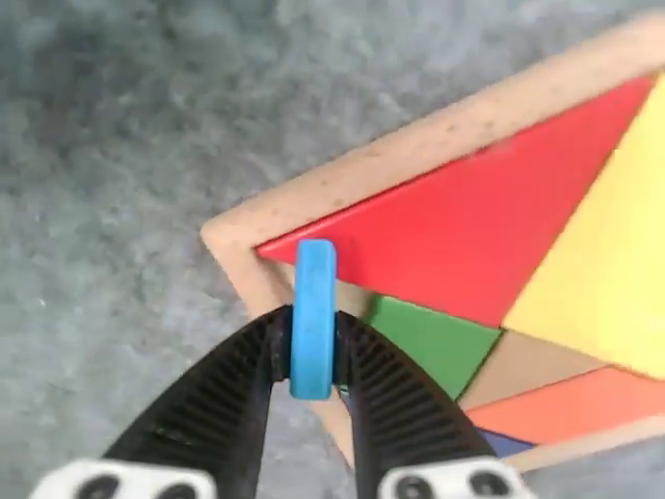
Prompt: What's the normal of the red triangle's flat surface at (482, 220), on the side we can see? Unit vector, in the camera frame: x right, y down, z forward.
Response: (0.00, 0.45, -0.89)

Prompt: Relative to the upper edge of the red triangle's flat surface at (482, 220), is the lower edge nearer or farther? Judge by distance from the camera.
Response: farther

